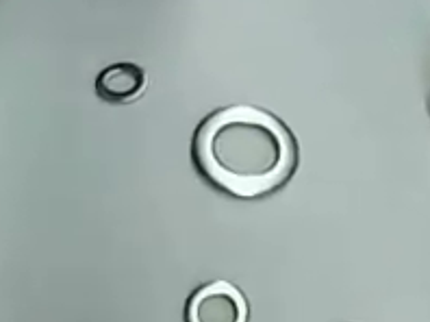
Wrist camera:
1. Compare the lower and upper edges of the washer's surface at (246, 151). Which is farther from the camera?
Upper.
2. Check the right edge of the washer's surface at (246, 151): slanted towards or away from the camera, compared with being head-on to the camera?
Away.
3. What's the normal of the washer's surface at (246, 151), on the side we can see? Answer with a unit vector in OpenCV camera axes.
[0.07, -0.51, -0.86]
